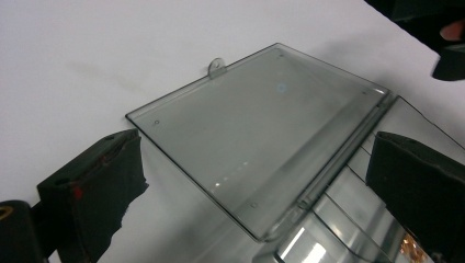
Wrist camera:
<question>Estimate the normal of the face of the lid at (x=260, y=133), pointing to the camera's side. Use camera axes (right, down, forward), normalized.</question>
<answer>[0.28, -0.52, -0.81]</answer>
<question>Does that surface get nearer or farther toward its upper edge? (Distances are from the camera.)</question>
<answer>Farther</answer>
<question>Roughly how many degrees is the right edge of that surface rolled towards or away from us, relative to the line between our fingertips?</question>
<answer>Away from us by 16 deg</answer>
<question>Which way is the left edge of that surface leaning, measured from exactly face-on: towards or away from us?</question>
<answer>Towards us</answer>
